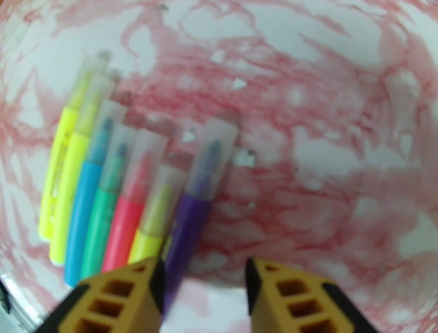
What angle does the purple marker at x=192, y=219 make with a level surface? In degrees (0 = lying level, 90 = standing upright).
5 degrees
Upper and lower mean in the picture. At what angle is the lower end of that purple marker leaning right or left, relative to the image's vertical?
18 degrees left
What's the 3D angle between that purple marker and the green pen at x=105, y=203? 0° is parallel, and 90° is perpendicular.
3 degrees
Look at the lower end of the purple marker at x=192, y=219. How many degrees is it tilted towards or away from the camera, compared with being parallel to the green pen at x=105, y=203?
2 degrees towards the camera
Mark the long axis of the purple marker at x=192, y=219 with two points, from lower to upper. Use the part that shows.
x=160, y=314 and x=223, y=120
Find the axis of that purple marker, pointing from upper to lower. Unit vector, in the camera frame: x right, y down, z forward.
x=-0.30, y=0.95, z=-0.03
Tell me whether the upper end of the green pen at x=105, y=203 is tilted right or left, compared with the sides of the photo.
right
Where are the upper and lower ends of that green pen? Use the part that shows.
x=128, y=126 and x=90, y=281
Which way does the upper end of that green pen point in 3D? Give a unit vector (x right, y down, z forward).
x=0.33, y=-0.94, z=-0.01
